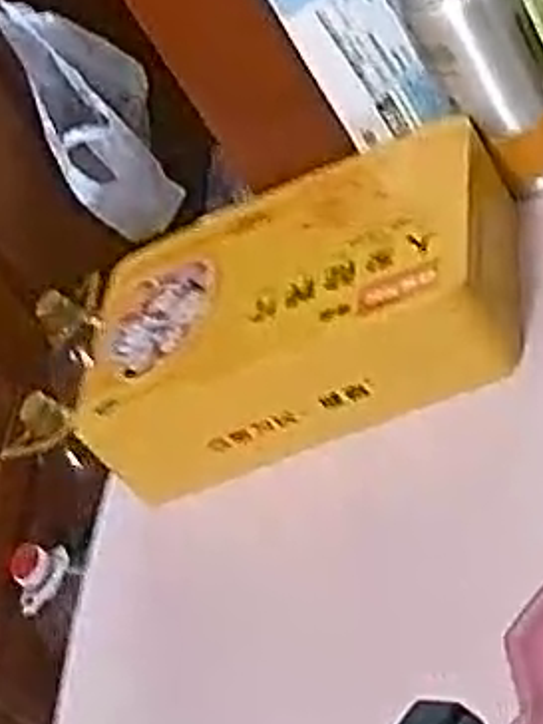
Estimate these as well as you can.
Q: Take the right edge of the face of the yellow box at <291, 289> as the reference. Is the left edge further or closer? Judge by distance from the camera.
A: Further.
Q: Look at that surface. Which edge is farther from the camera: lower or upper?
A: Upper.
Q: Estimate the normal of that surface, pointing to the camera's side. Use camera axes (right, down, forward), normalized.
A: x=-0.54, y=-0.60, z=-0.58
